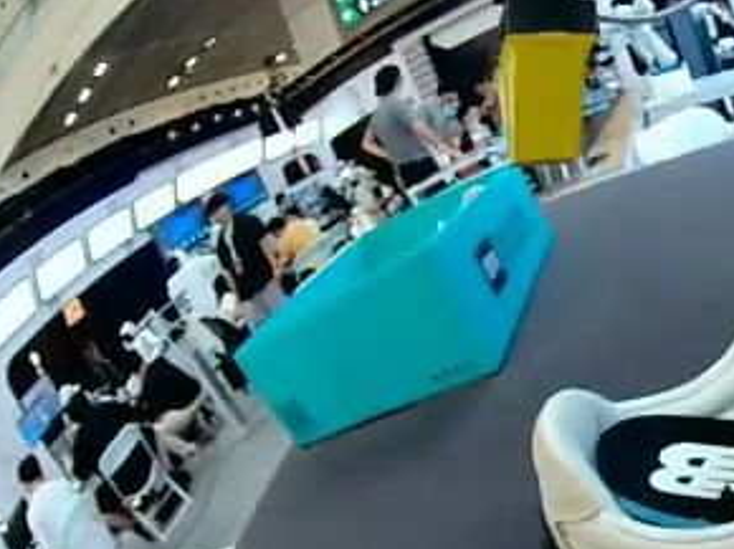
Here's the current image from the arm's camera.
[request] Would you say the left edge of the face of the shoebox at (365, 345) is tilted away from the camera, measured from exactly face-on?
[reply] Yep
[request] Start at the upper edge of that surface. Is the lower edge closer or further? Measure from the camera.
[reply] Further
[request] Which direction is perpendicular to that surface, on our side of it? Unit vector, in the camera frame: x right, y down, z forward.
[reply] x=-0.41, y=0.42, z=-0.81
